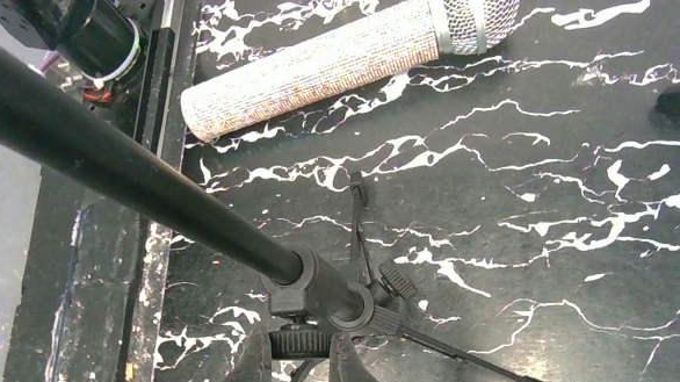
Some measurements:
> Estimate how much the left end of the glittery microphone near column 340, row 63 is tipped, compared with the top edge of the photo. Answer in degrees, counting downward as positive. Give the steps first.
Ends: left column 183, row 117; right column 518, row 4
Result: 19
